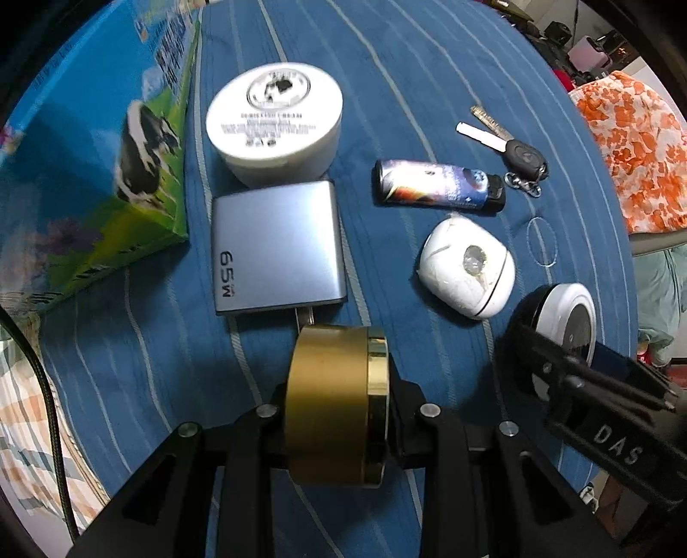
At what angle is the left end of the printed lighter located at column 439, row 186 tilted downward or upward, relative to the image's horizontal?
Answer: upward by 5°
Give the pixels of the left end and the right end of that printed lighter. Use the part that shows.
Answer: column 372, row 183 and column 505, row 195
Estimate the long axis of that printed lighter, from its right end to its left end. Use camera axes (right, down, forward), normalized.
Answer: [-1.00, 0.03, -0.05]
